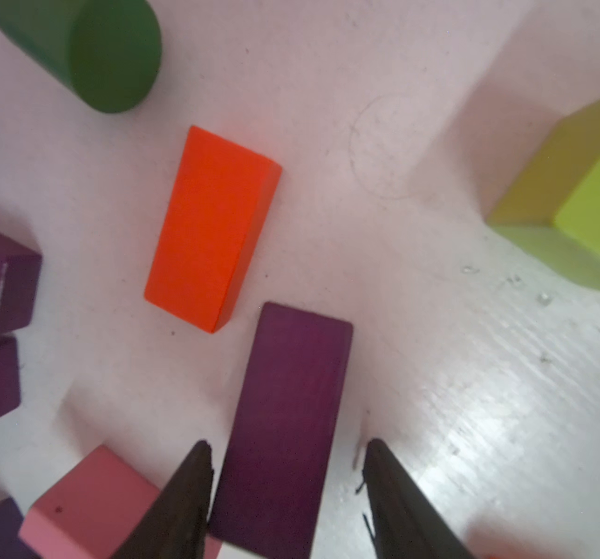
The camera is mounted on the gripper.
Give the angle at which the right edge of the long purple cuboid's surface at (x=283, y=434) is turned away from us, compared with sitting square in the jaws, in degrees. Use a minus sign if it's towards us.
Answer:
-7
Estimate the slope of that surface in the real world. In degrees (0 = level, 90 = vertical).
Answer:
19 degrees.
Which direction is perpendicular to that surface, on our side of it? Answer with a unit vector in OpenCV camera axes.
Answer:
x=-0.08, y=-0.15, z=-0.99
